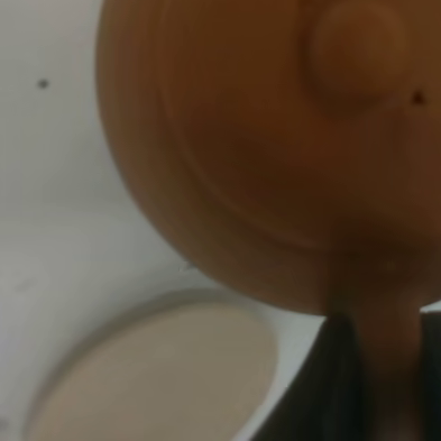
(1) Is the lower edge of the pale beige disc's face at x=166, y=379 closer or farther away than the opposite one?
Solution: Farther away.
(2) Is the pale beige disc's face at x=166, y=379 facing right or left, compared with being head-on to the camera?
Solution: Right.
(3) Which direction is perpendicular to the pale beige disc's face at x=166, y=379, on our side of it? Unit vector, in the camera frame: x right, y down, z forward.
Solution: [0.49, 0.49, -0.72]
